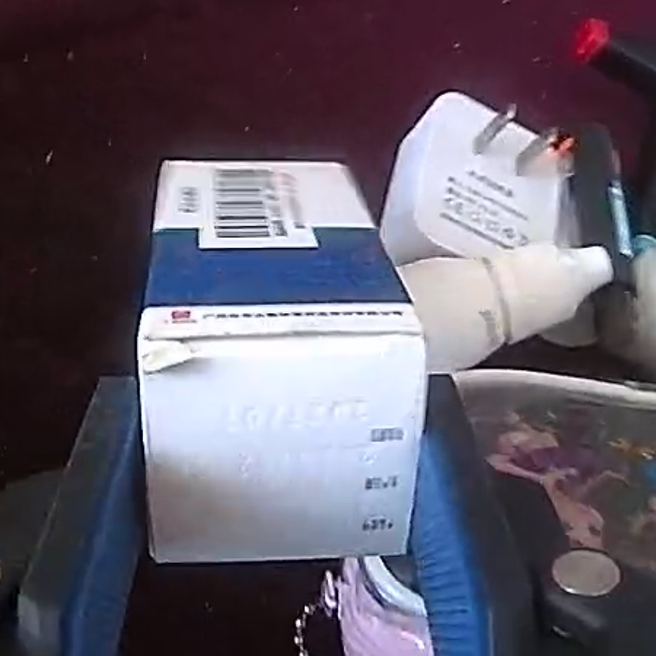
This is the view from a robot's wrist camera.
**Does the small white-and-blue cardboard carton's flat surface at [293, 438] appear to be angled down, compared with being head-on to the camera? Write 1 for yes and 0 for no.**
1

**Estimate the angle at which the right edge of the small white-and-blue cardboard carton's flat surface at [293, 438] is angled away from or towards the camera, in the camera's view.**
6 degrees away from the camera.

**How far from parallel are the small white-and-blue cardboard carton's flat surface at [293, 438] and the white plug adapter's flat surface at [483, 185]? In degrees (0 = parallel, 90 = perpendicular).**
46 degrees.

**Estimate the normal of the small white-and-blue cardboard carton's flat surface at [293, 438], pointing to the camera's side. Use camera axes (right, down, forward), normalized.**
x=0.13, y=0.37, z=-0.92

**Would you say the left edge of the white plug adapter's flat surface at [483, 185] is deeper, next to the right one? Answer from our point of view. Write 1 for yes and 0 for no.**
0

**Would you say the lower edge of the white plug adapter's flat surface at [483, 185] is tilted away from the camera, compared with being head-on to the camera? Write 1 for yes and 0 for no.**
0

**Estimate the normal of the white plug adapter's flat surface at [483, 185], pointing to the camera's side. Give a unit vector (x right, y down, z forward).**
x=0.37, y=-0.38, z=-0.85

